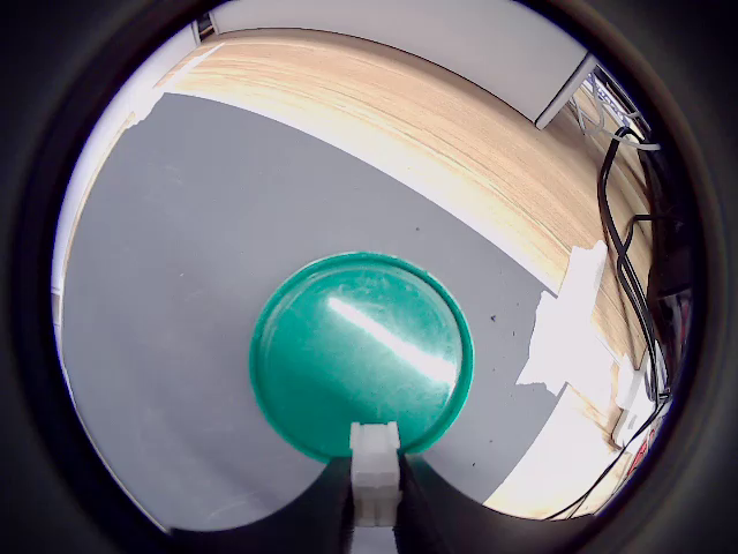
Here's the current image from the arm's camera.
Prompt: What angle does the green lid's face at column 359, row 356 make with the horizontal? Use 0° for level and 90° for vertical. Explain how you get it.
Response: Normal (right, down, forward): x=0.02, y=-0.17, z=-0.99
Up: x=0.02, y=-0.17, z=-0.98
Result: 0°

